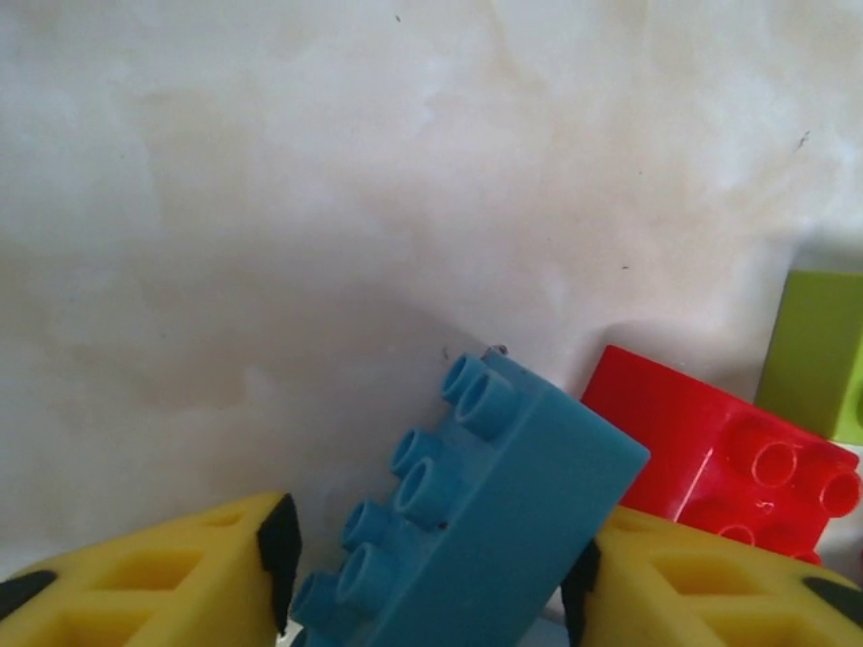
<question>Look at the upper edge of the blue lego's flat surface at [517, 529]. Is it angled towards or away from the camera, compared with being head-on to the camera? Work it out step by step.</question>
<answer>Normal (right, down, forward): [0.17, 0.13, -0.98]
Result: Towards.</answer>
